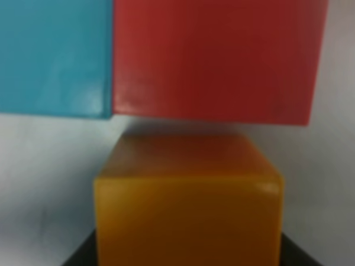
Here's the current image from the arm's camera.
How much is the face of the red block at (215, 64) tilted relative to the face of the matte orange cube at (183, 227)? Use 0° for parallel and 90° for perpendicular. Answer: 8°
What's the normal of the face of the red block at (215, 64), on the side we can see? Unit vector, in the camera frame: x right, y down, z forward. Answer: [0.03, 0.17, -0.98]
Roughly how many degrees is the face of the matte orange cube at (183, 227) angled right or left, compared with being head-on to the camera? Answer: Right by 2°
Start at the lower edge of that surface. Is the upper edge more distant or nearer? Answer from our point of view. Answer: Nearer
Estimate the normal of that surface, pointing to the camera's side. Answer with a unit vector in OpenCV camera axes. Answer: [0.01, 0.31, -0.95]
